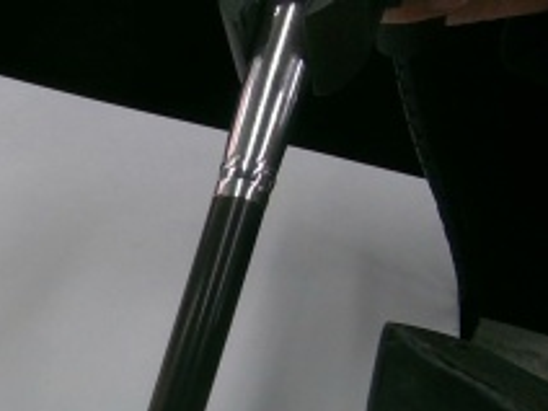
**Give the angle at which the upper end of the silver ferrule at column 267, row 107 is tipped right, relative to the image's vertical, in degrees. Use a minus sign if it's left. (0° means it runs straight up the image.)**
15

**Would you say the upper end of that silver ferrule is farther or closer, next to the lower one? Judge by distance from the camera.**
farther

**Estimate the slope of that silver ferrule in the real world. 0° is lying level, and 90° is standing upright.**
45 deg

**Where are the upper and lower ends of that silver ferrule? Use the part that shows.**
column 295, row 3 and column 243, row 200

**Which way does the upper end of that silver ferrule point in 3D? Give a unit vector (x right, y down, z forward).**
[0.20, -0.91, 0.35]

